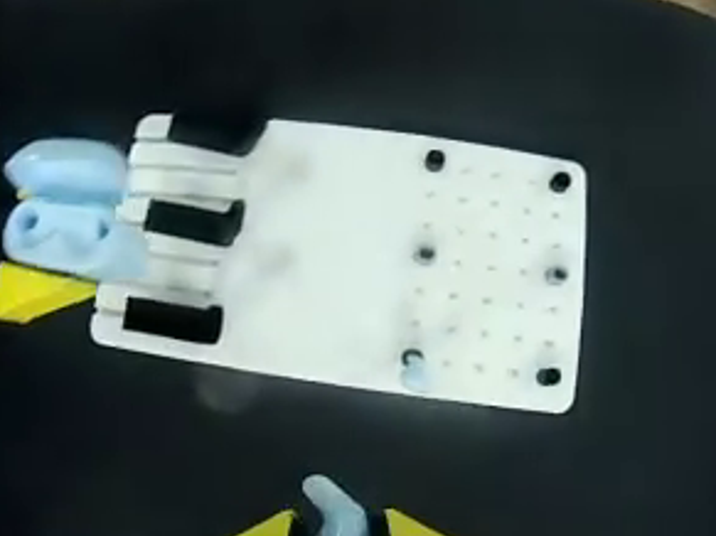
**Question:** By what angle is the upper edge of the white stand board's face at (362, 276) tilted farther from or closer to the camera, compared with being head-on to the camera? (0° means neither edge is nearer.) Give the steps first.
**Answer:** Normal (right, down, forward): [-0.03, -0.22, -0.98]
Result: 12° farther from the camera

